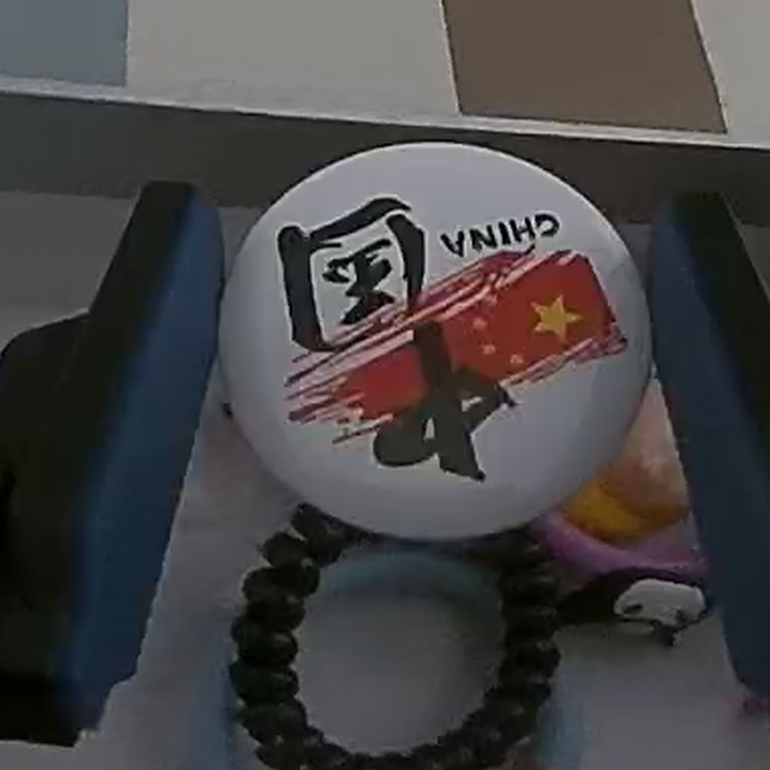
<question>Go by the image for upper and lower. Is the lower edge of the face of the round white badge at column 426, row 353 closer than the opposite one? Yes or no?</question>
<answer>Yes.</answer>
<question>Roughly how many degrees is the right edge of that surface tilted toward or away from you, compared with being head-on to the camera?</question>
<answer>Toward by 2 degrees.</answer>
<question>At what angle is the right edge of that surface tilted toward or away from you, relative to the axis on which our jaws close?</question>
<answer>Toward by 3 degrees.</answer>
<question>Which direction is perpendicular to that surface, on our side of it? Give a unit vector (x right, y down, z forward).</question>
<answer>[-0.07, -0.28, -0.96]</answer>
